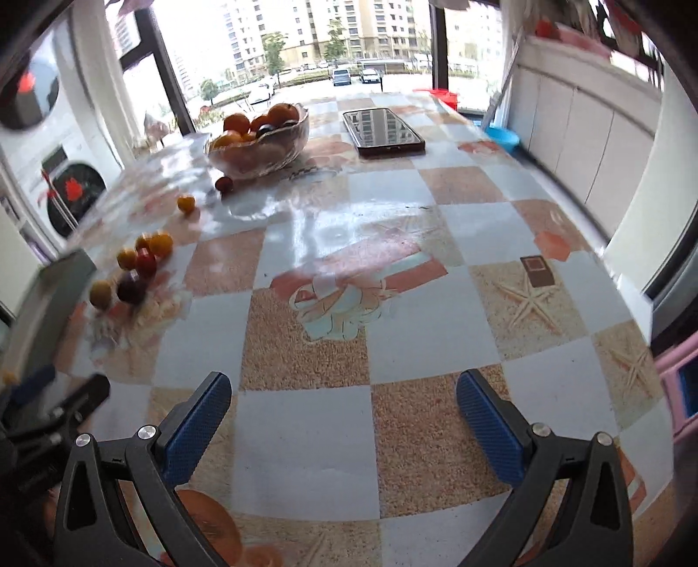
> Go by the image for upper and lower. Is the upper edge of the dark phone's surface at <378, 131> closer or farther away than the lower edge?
farther away
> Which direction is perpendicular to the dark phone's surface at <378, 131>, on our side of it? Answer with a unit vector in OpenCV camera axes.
(-0.13, -0.61, -0.79)
